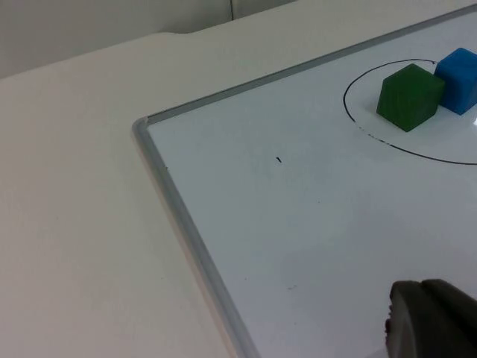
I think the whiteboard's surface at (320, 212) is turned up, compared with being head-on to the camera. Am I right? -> Yes
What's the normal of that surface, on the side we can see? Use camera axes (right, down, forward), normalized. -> x=-0.07, y=-0.67, z=-0.74
